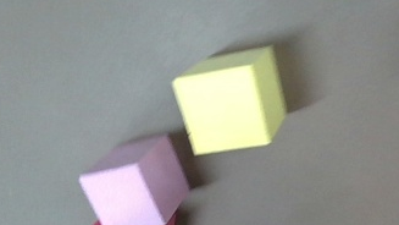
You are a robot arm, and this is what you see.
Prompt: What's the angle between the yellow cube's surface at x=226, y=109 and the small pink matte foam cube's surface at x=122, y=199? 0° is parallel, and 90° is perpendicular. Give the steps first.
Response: Normal (right, down, forward): (-0.35, 0.33, -0.88)
Other normal: (-0.34, 0.34, -0.88)
Result: 1°

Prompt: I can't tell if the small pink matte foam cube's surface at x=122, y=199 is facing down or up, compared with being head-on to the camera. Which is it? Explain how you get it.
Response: Normal (right, down, forward): (-0.34, 0.34, -0.88)
Result: down

